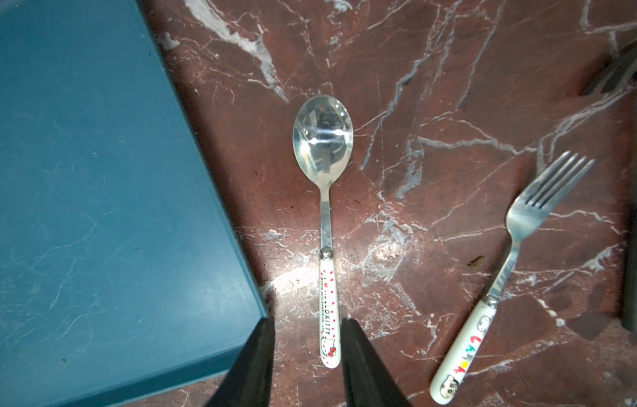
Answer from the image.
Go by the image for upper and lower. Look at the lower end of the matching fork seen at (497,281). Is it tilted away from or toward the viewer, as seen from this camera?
Away.
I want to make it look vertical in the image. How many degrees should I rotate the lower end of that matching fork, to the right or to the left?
Turn it 25° right.
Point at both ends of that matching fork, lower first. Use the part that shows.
(439,404) and (559,149)
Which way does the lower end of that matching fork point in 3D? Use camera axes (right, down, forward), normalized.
[-0.33, 0.93, 0.14]
